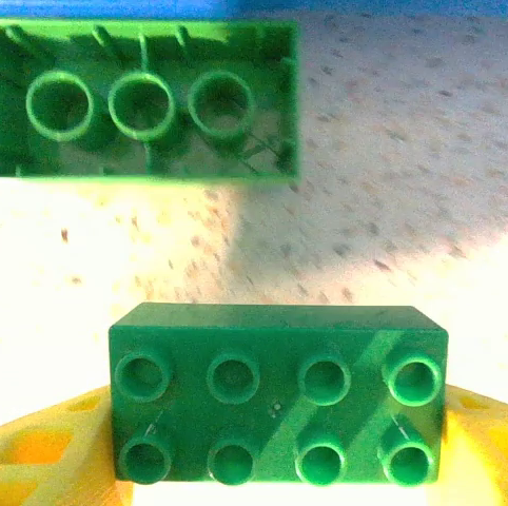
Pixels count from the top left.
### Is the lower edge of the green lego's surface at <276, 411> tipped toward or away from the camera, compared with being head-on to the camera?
away

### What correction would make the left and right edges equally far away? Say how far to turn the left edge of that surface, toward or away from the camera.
0°

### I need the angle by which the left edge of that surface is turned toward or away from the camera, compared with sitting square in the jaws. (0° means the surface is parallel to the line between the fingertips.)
0°

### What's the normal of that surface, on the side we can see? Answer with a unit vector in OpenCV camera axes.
x=-0.06, y=0.10, z=-0.99

